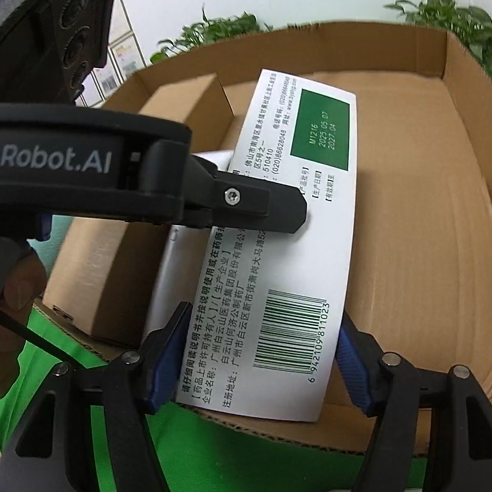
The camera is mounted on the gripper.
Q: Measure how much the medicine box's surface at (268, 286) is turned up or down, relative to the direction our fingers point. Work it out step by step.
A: Normal (right, down, forward): (0.01, -0.26, -0.96)
Fingers: (0.05, -0.28, 0.96)
Result: up by 32 deg
